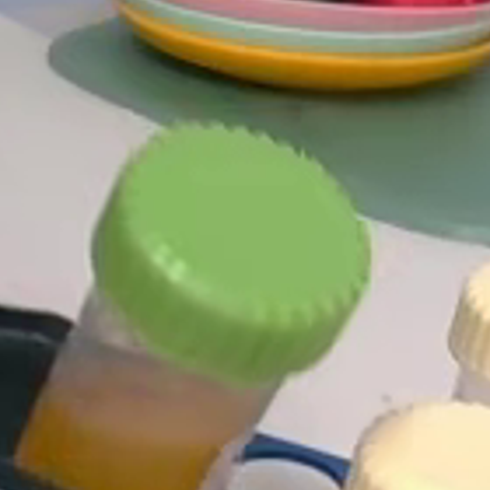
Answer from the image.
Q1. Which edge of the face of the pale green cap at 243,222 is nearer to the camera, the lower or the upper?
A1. lower

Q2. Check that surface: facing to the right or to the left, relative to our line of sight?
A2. right

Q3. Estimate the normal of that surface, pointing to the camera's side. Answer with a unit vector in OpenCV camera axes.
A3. (0.35, -0.69, -0.63)

